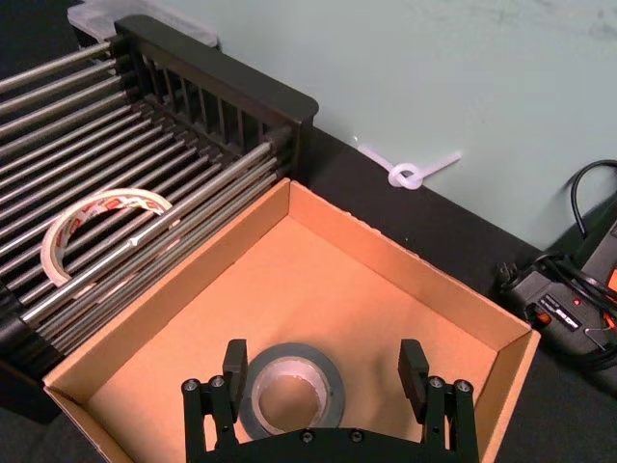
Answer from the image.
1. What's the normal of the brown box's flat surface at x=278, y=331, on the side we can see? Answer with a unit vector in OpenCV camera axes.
[0.06, -0.62, -0.78]
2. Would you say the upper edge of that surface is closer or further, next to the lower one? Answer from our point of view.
Further.
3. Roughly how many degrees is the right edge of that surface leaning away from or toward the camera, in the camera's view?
0°.
